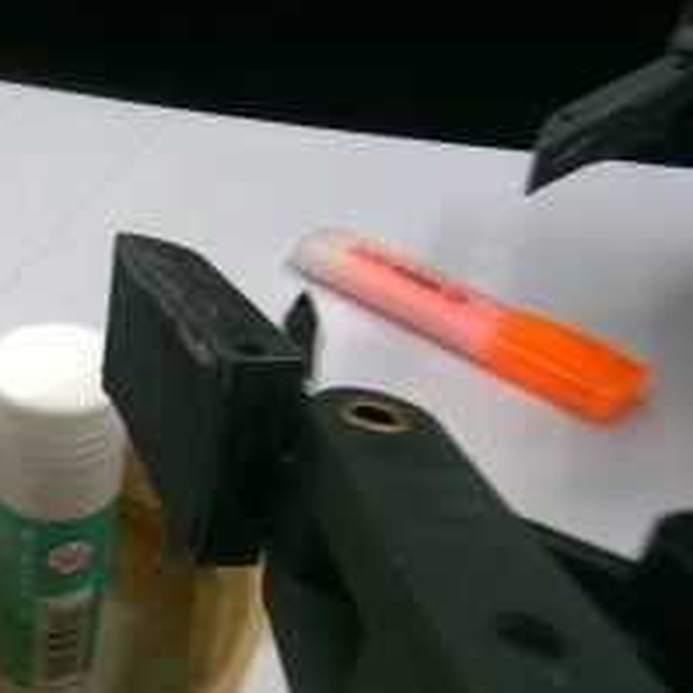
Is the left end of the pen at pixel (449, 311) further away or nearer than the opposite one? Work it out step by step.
Ends: left (301, 239); right (628, 397)
Axis, right to left (right, down, forward): [-0.78, -0.50, 0.37]
Result: further away

